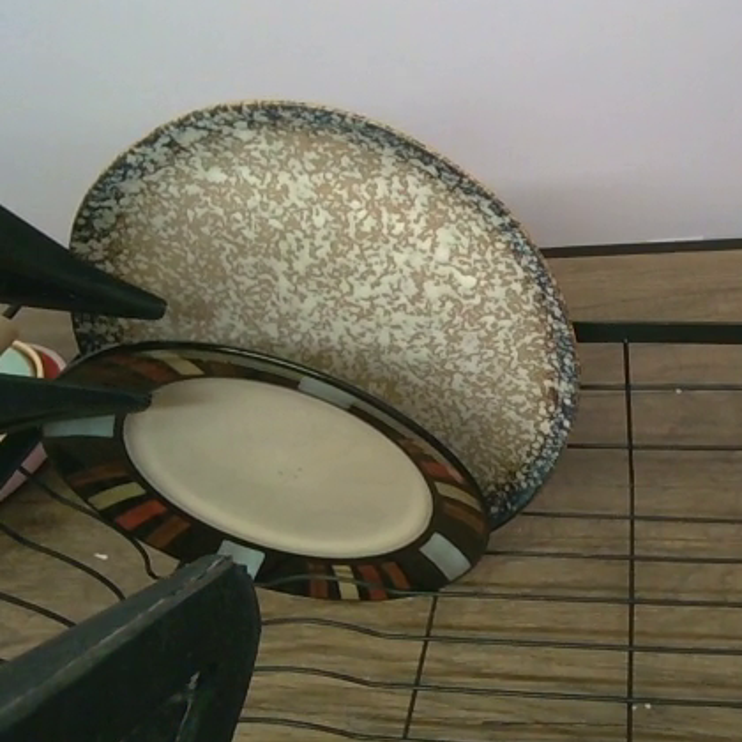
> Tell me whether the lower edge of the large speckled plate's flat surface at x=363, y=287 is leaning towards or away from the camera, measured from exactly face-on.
away from the camera
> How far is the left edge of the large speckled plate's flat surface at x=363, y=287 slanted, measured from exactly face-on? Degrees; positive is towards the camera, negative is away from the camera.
-23
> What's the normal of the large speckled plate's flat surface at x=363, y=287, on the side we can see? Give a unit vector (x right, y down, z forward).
(-0.33, 0.53, -0.78)
